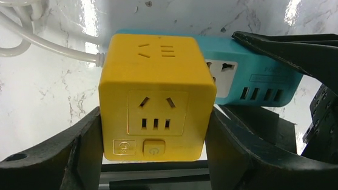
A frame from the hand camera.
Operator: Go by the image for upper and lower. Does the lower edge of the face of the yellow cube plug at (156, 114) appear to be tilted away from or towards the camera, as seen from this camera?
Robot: Away.
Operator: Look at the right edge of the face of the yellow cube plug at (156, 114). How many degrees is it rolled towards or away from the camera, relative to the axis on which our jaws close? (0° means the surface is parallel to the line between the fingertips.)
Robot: Away by 4 degrees.
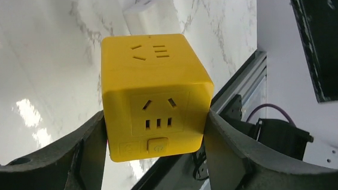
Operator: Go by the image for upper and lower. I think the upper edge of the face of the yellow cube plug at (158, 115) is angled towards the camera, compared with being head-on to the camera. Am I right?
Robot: Yes.
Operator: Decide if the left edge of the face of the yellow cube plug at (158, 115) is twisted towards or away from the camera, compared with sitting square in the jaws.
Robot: Towards.
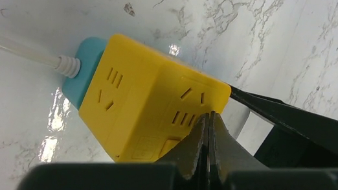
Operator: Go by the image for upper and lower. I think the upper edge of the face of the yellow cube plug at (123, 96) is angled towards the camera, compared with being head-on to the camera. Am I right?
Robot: No.
